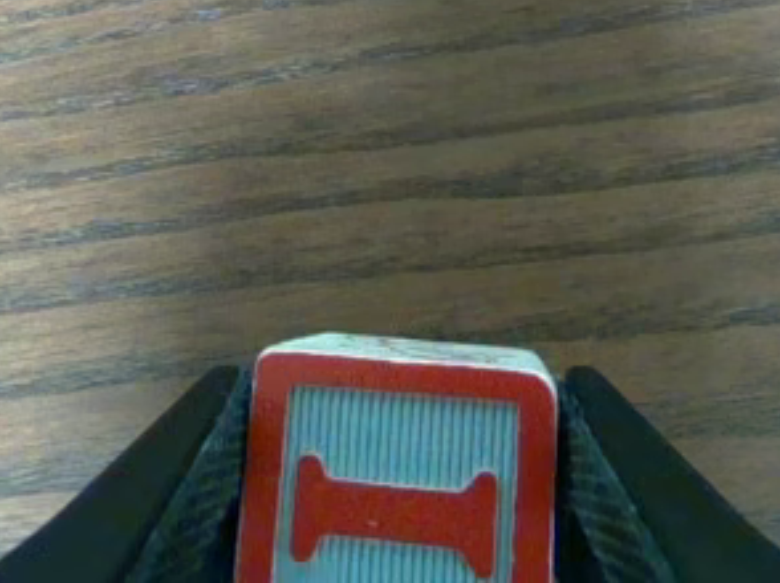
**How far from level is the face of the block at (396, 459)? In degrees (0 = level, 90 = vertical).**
4 degrees

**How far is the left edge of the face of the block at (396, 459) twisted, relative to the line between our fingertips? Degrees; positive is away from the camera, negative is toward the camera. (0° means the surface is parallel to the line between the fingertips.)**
3

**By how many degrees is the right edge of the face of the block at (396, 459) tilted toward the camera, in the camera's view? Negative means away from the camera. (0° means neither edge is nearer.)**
3

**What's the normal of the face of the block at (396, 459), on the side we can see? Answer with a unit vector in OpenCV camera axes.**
x=-0.06, y=0.02, z=-1.00

